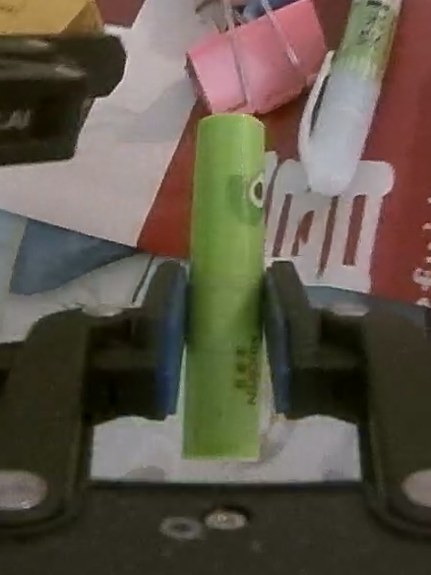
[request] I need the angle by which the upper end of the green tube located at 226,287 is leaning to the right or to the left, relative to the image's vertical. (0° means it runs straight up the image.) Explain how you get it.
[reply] Ends: upper 230,114; lower 222,460
Result: to the right by 1°
